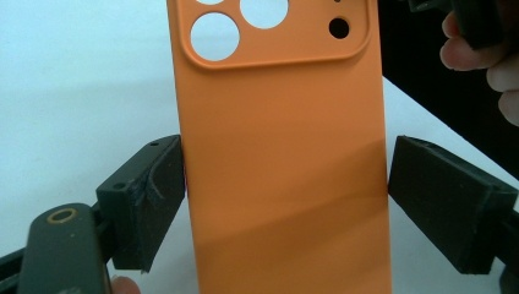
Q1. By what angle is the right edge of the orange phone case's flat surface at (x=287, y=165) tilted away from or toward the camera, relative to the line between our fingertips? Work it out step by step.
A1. Normal (right, down, forward): [0.03, -0.03, -1.00]
Line between the fingertips: [1.00, 0.01, 0.00]
Result: away by 2 deg

